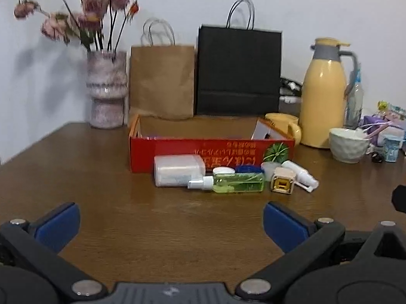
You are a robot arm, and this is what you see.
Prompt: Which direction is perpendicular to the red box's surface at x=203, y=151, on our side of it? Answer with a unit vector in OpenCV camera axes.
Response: (0.16, 0.34, -0.92)

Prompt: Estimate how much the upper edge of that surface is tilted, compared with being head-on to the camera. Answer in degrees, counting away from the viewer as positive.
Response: -20

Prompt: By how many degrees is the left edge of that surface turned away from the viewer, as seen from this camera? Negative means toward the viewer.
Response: -10

